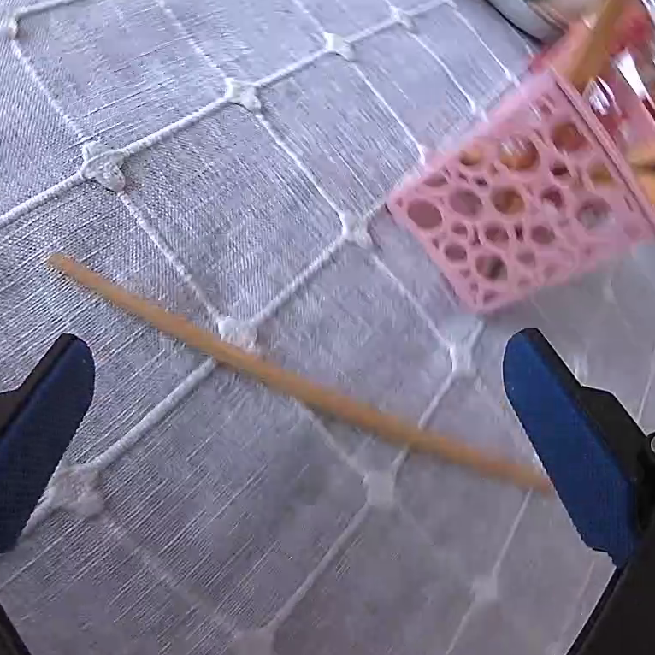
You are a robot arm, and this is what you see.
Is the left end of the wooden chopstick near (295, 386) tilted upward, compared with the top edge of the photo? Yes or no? yes
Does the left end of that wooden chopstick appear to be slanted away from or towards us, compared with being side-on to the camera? towards us
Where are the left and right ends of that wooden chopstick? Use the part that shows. (49, 254) and (553, 486)
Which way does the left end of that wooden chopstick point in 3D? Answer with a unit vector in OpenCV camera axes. [-0.80, -0.43, -0.41]
